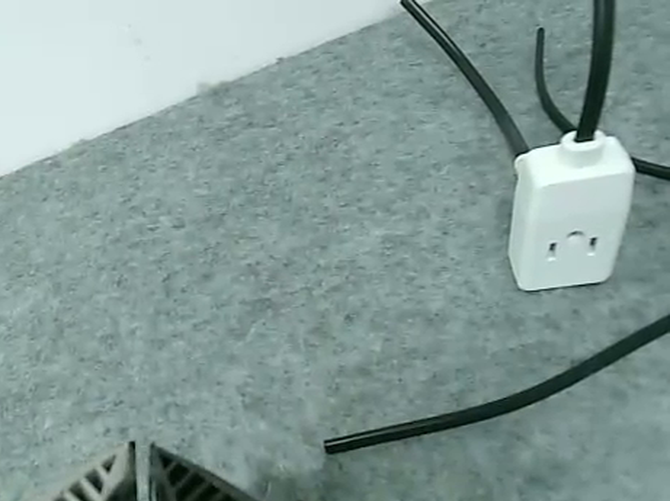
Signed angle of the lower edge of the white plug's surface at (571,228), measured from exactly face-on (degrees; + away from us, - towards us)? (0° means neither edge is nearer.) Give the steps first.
Normal (right, down, forward): x=0.07, y=0.64, z=-0.77
Result: 41

